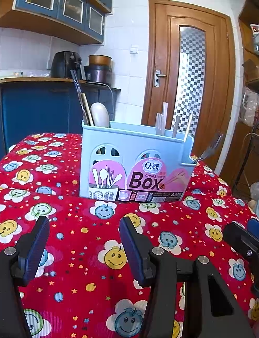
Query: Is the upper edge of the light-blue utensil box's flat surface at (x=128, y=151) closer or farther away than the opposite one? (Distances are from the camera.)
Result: closer
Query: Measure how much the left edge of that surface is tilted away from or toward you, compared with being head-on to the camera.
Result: toward me by 12°
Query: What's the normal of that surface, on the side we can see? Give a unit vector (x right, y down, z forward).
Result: x=0.20, y=0.43, z=-0.88
